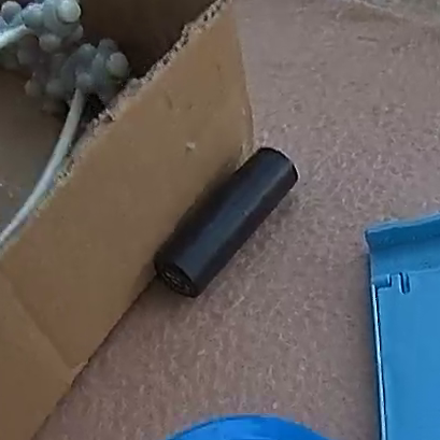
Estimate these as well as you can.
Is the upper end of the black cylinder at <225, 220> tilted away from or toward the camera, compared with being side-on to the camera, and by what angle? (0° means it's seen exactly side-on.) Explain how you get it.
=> Ends: upper <284, 153>; lower <167, 288>
Axis, lower to upper (right, down, forward): x=0.59, y=-0.68, z=0.43
Result: away by 26 degrees
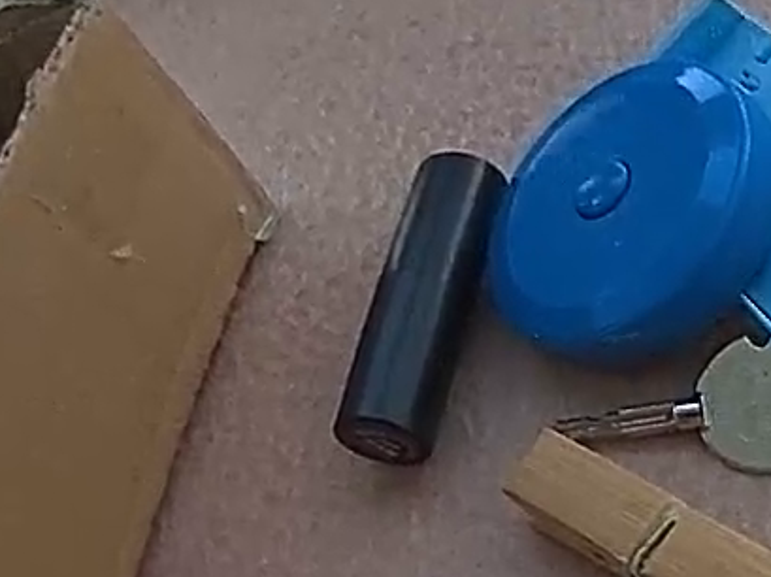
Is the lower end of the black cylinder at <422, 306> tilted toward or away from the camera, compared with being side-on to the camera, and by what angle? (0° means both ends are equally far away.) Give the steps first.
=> Ends: lower <376, 460>; upper <473, 154>
Axis, upper to lower (right, down, forward): x=-0.27, y=0.83, z=-0.48
Result: toward by 29 degrees
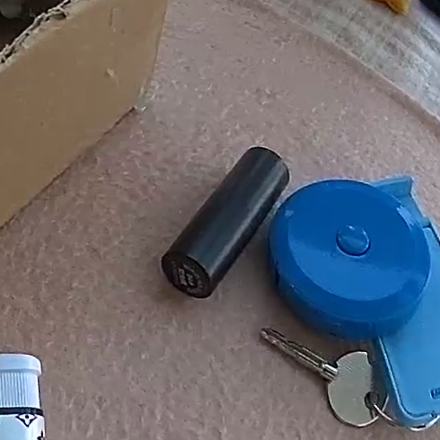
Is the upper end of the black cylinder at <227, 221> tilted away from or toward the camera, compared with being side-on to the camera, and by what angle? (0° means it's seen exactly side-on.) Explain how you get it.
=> Ends: upper <277, 155>; lower <176, 288>
Axis, lower to upper (right, down, forward): x=0.49, y=-0.62, z=0.62
Result: away by 39 degrees
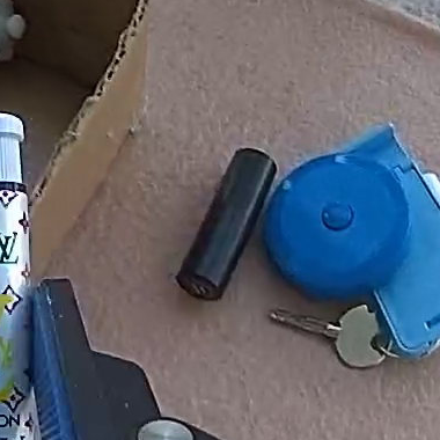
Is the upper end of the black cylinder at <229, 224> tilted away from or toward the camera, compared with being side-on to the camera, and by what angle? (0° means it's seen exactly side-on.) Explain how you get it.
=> Ends: upper <260, 150>; lower <196, 297>
Axis, lower to upper (right, down, forward): x=0.36, y=-0.81, z=0.46
Result: away by 28 degrees
